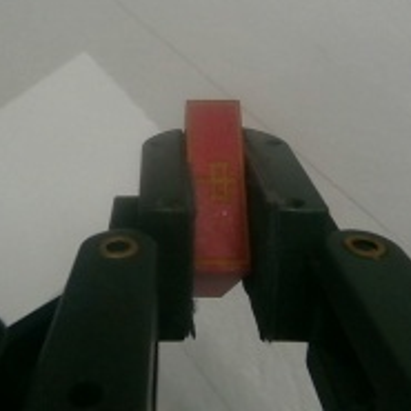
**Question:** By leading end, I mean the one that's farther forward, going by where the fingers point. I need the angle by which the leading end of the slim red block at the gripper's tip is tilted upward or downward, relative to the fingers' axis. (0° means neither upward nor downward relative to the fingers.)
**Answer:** Up by 42°.

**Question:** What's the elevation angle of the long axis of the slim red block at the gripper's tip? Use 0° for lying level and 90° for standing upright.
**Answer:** 1°.

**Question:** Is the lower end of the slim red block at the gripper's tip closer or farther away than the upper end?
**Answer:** Closer.

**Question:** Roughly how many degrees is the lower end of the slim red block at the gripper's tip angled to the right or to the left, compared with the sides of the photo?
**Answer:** Right by 3°.

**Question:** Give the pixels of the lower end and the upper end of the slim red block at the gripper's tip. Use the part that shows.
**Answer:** (224,296) and (213,100)

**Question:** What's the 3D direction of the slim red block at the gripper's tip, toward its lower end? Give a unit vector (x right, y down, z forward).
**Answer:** (0.03, 0.92, -0.39)

